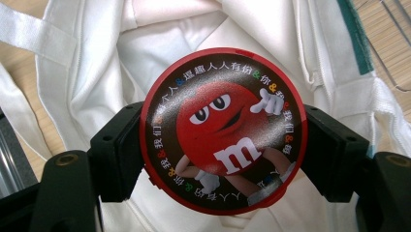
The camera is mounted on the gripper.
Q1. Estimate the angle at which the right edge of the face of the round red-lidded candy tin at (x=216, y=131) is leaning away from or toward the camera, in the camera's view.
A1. 3° away.

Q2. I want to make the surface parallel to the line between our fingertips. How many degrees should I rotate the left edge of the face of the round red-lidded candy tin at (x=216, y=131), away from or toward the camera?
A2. 0°.

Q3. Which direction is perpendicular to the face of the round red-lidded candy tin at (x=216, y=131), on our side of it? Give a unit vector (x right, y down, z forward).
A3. [0.00, 0.00, -1.00]

